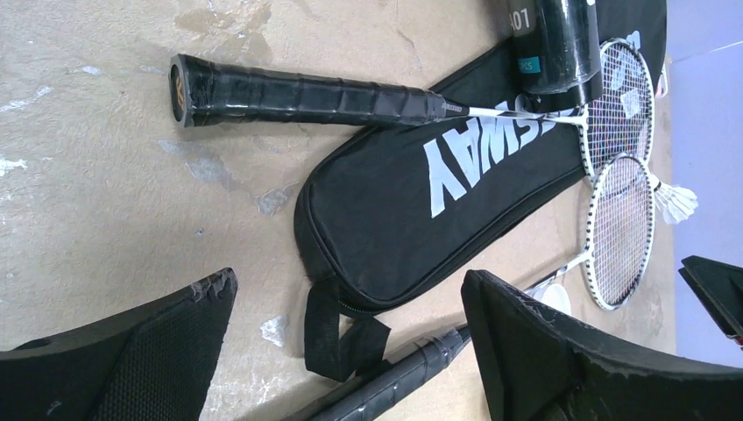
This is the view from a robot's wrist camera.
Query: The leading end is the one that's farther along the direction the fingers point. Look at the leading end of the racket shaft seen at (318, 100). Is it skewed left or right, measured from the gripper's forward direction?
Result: right
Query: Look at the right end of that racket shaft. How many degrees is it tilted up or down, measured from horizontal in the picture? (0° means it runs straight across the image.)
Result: 5° down
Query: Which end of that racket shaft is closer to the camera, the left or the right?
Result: left
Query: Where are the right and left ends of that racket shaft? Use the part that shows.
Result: (451, 113) and (170, 87)
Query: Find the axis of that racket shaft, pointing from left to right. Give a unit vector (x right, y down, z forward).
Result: (0.77, -0.10, 0.63)
